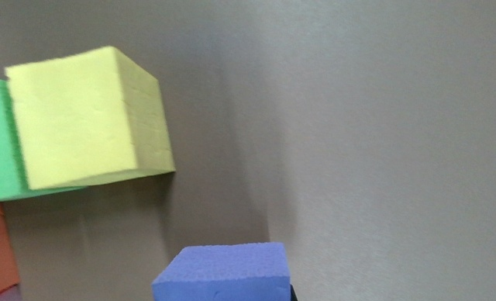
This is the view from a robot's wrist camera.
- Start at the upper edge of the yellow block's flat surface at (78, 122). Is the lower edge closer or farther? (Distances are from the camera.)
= closer
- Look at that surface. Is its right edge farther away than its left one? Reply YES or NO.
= NO
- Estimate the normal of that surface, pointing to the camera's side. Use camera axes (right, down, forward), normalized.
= (-0.08, -0.08, -0.99)
